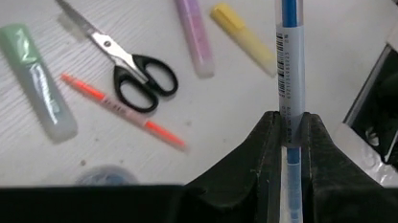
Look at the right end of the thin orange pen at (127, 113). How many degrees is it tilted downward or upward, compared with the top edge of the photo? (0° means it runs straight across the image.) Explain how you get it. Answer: Ends: right (185, 146); left (61, 75)
Result: 30° down.
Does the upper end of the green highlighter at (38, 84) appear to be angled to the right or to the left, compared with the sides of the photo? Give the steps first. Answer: Ends: upper (8, 25); lower (67, 139)
Result: Left.
